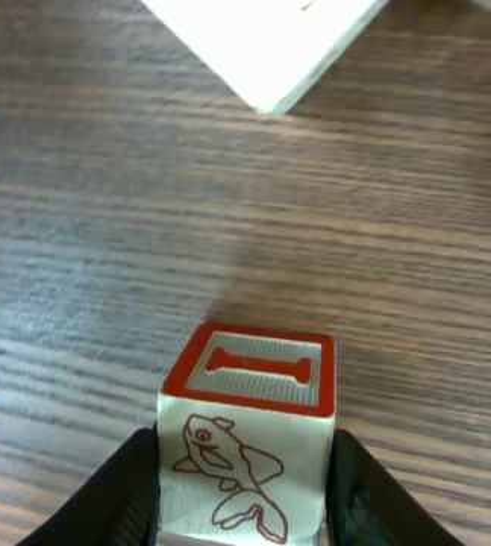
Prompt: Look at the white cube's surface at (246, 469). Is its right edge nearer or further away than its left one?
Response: Nearer.

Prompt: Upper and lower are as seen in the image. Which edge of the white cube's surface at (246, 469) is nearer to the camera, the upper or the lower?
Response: Upper.

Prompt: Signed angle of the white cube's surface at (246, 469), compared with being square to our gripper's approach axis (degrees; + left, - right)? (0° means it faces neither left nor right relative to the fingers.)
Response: 8

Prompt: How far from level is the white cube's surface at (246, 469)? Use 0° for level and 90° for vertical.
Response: 4 degrees.

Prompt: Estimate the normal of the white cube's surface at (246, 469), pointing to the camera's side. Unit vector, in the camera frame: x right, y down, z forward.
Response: [-0.14, 0.26, -0.96]

